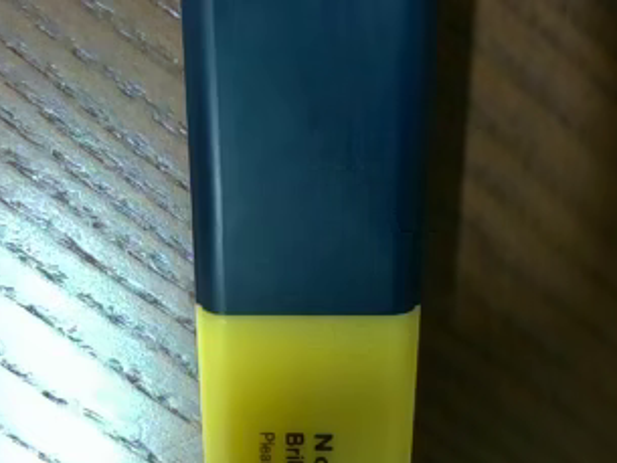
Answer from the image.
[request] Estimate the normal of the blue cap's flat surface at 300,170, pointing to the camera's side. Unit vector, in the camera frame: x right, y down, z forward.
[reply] [0.01, 0.12, -0.99]
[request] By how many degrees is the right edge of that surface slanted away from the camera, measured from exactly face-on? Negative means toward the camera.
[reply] 0
